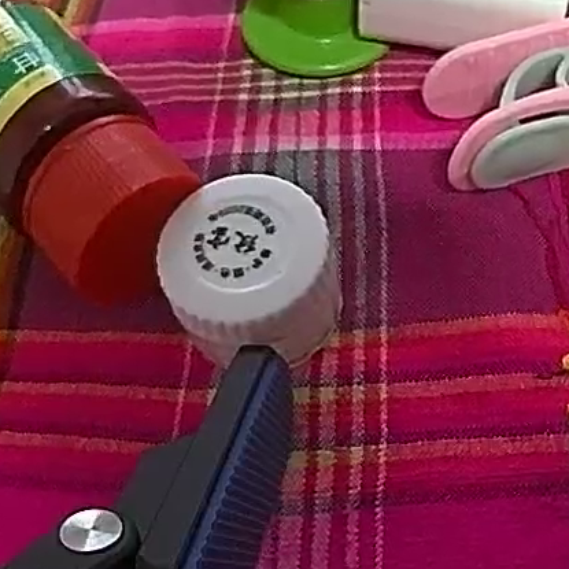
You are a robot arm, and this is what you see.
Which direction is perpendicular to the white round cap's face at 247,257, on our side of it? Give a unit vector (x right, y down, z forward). x=-0.17, y=-0.50, z=-0.85
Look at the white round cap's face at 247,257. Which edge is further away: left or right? left
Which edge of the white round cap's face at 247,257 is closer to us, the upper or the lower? lower
